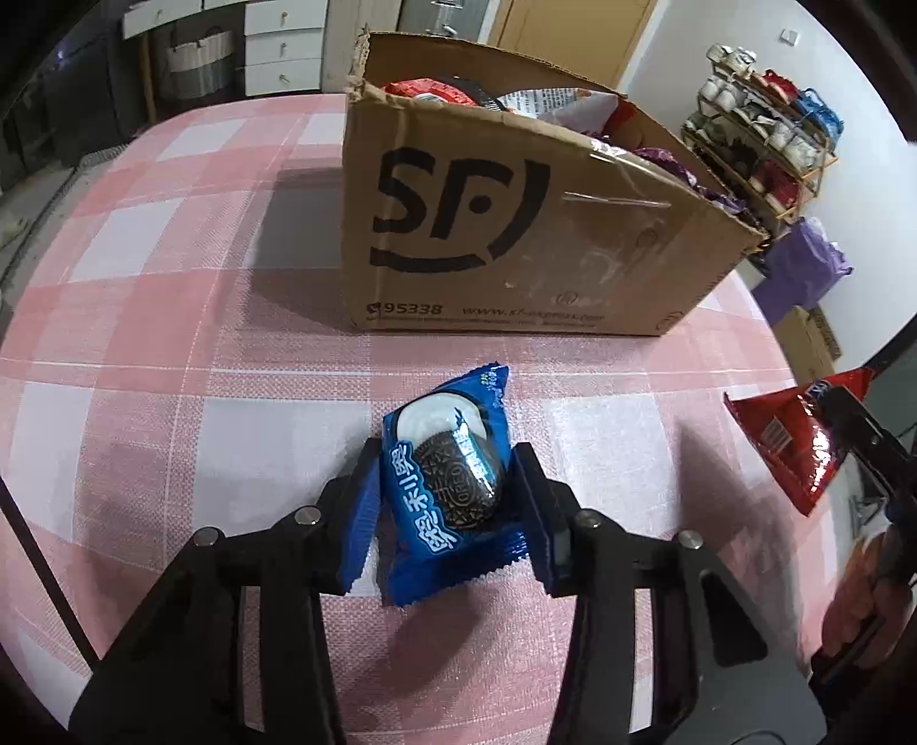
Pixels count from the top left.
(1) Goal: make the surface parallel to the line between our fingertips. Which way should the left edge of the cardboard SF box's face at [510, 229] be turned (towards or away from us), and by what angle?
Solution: Turn it 7° away from us
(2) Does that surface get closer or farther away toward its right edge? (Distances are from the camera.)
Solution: Farther away
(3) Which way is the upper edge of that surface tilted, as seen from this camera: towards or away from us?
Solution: Towards
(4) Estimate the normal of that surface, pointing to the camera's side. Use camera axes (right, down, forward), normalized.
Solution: x=0.13, y=0.89, z=-0.44
